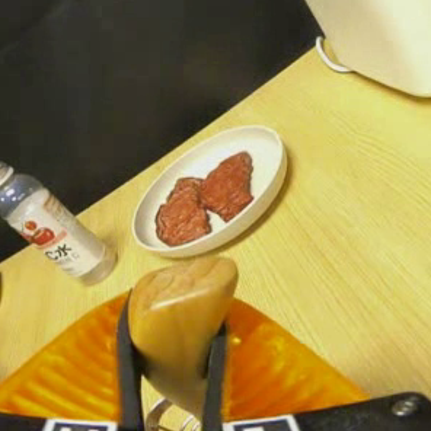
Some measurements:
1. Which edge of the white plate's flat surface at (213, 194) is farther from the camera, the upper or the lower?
upper
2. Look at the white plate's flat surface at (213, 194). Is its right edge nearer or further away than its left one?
nearer
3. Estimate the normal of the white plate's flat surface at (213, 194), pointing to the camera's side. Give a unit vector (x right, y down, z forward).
[-0.55, -0.63, -0.55]
